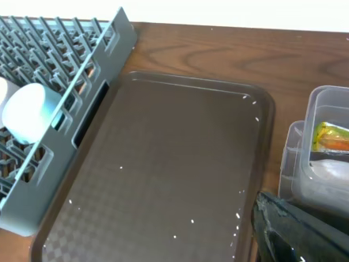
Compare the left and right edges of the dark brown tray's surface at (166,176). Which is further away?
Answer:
the left edge
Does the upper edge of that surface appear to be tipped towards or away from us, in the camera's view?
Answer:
away from us
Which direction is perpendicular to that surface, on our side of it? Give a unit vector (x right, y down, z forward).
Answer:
[-0.13, -0.48, -0.87]
